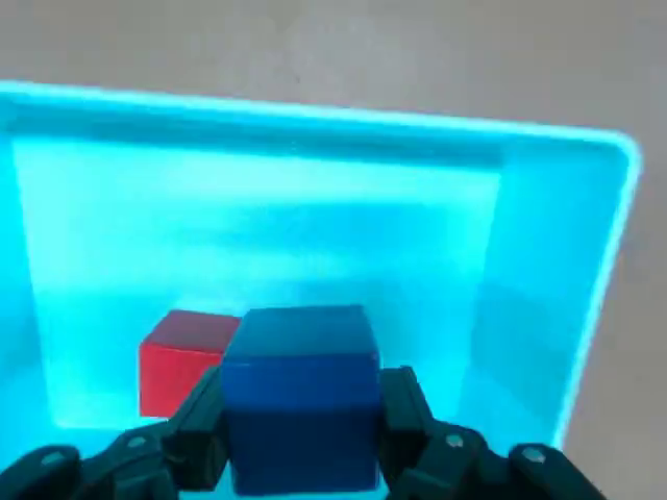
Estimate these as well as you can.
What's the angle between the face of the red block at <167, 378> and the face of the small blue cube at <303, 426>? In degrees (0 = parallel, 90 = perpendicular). 3°
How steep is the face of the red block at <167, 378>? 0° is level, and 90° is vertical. 5°
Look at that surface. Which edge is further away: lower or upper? The lower edge
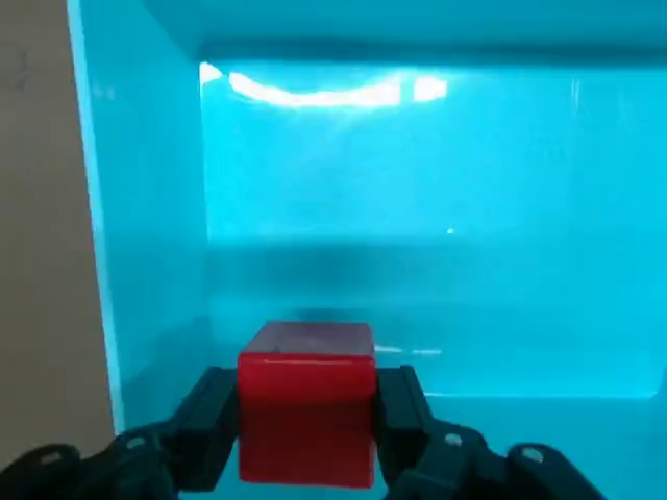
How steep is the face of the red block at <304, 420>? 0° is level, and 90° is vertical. 6°
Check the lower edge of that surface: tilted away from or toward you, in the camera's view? Away
